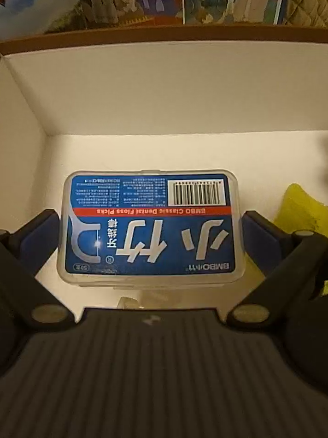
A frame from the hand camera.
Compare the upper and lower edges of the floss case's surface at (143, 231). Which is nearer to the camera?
Lower
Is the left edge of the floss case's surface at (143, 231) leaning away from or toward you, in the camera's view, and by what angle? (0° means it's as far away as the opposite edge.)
3° away
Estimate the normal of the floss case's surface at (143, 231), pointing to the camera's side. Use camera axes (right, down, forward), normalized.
[0.00, -0.27, -0.96]
